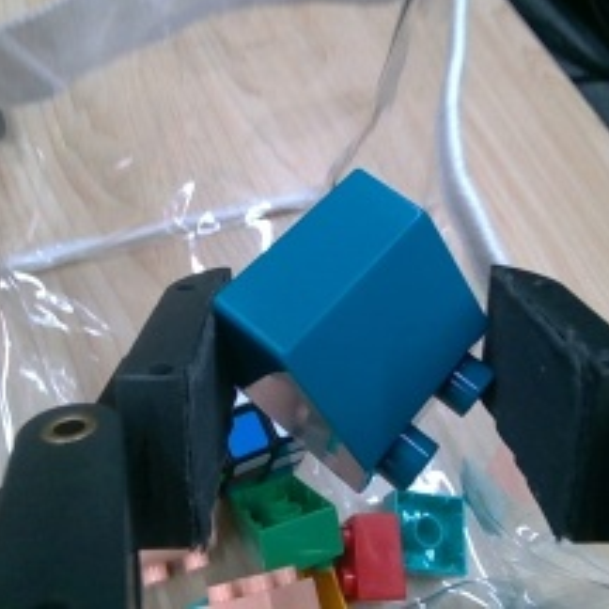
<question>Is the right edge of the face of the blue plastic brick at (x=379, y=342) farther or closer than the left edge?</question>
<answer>farther</answer>
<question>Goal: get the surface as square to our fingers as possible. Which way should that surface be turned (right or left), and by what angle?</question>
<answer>turn it left by 30 degrees</answer>
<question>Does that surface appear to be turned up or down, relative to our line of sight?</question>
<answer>down</answer>
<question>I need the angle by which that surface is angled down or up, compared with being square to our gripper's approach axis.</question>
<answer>up by 10 degrees</answer>
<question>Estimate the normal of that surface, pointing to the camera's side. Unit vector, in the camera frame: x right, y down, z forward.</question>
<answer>(0.49, 0.16, -0.86)</answer>
